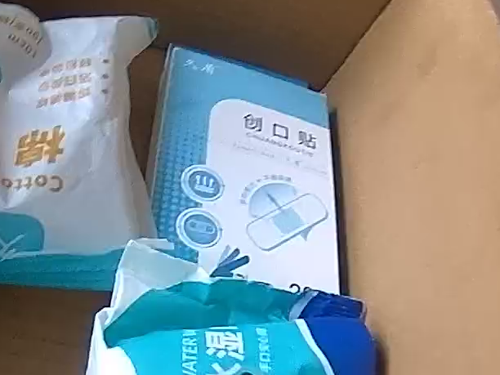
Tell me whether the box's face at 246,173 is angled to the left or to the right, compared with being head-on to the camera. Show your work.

Normal (right, down, forward): (0.36, -0.55, -0.75)
Result: Right

